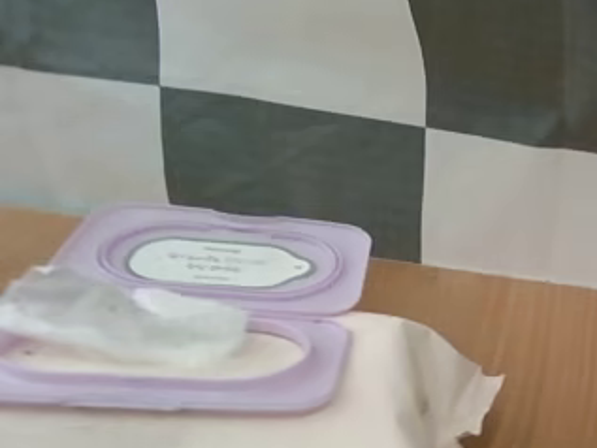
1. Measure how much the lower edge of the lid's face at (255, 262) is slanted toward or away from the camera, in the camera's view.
58 degrees toward the camera
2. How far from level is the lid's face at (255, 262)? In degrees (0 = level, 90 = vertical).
4 degrees
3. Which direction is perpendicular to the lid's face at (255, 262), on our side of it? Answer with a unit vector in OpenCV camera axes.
[-0.03, -0.87, -0.49]
